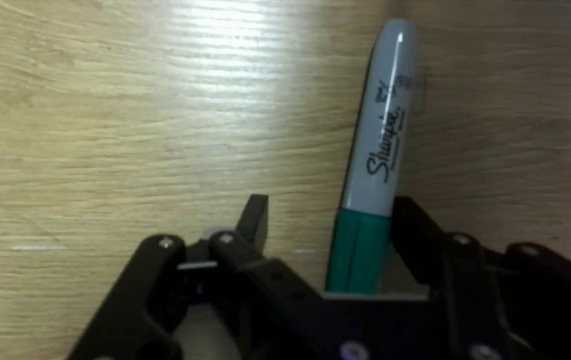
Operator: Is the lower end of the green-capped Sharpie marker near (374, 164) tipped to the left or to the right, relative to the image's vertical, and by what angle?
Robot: 10 degrees to the left.
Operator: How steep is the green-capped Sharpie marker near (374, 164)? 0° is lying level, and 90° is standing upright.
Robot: 1 degree.
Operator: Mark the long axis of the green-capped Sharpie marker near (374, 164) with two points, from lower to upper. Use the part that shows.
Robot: (351, 298) and (398, 19)
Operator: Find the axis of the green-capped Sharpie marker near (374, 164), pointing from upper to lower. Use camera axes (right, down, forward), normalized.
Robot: [-0.16, 0.99, 0.02]
